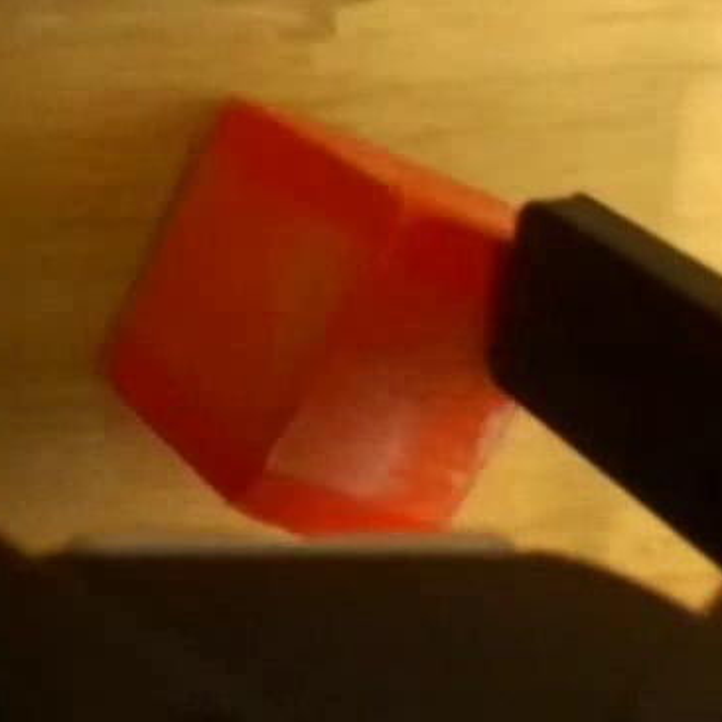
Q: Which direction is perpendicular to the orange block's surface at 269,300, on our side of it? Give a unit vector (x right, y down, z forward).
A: x=-0.63, y=-0.12, z=-0.77
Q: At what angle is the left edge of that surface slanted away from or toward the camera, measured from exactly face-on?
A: away by 43 degrees
